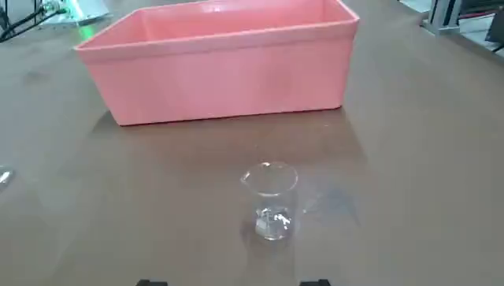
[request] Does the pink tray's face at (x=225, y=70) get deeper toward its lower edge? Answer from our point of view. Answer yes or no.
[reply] Yes.
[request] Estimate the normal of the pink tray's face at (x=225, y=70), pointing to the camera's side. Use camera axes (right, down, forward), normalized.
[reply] x=-0.02, y=0.61, z=-0.79
